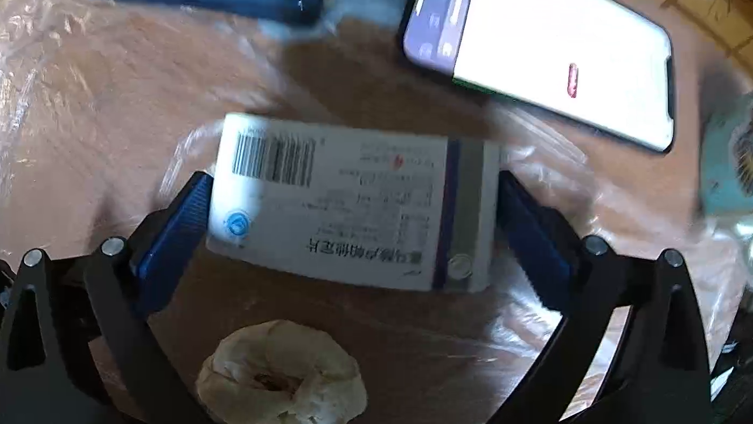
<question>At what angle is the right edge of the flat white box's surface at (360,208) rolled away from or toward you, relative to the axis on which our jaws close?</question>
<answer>5° toward</answer>
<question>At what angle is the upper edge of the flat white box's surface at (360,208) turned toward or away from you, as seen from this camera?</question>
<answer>2° toward</answer>
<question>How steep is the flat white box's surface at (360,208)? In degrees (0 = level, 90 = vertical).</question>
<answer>1°</answer>
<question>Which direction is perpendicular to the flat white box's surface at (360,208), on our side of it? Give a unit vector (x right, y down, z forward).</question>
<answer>(-0.01, 0.05, -1.00)</answer>
